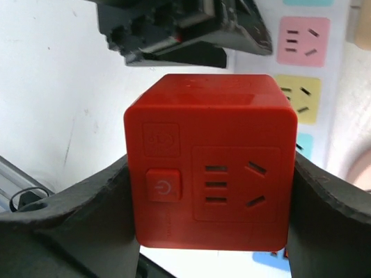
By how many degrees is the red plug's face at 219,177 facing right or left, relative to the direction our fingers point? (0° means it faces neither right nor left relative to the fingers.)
2° left

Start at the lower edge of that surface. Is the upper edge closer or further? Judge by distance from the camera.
closer

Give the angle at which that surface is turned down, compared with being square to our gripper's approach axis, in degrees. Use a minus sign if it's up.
-35

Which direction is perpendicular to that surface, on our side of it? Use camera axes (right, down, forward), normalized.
(-0.13, 0.34, -0.93)

